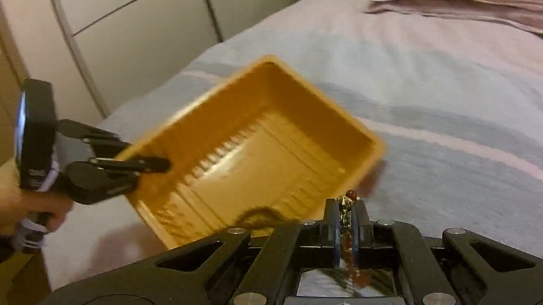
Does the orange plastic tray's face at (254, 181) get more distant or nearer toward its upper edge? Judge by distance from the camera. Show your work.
Normal (right, down, forward): (0.09, -0.48, -0.87)
Result: More distant
